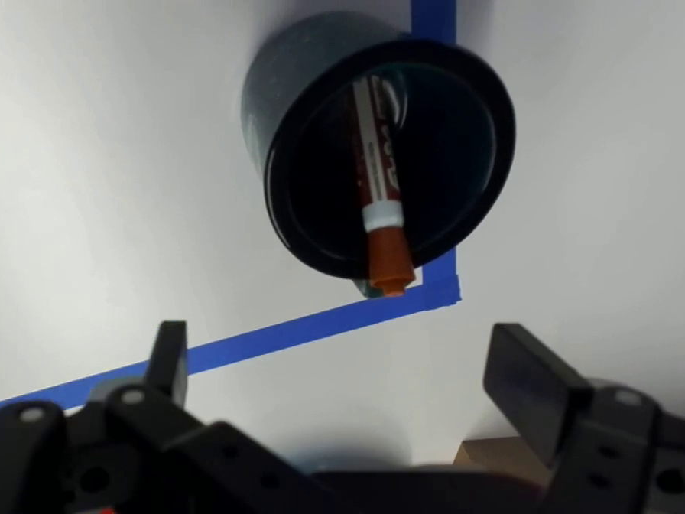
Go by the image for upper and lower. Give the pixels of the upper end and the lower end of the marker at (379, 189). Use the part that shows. (362, 78) and (394, 296)
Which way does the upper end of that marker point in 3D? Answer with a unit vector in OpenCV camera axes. [-0.12, -0.96, 0.25]
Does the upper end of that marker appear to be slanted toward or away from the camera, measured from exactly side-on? away
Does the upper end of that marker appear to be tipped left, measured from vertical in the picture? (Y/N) Y
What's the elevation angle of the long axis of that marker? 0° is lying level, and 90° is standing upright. 47°
